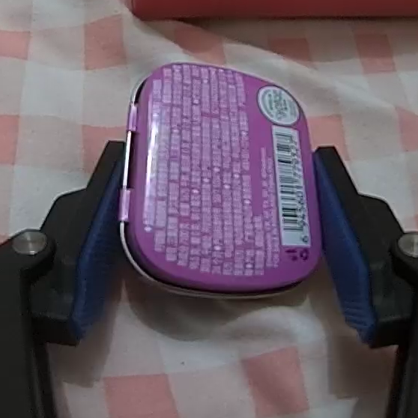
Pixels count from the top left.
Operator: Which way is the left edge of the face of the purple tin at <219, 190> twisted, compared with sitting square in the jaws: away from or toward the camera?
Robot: Toward
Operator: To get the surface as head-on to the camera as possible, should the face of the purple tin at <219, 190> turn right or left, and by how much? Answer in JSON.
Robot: {"turn": "left", "degrees": 15}
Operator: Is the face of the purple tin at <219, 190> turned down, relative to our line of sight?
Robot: No
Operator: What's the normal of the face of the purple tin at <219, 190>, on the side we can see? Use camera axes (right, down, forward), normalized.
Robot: x=0.23, y=-0.32, z=-0.92
